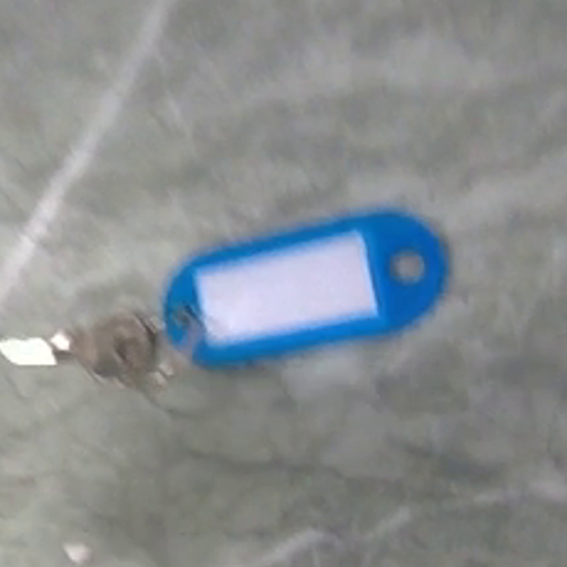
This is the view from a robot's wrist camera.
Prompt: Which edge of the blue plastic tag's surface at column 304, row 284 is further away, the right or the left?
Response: left

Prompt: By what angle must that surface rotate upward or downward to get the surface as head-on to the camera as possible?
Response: turn it down by 15 degrees

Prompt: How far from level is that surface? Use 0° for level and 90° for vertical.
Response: 4 degrees

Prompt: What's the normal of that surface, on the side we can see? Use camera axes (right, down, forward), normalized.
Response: (-0.19, -0.25, -0.95)

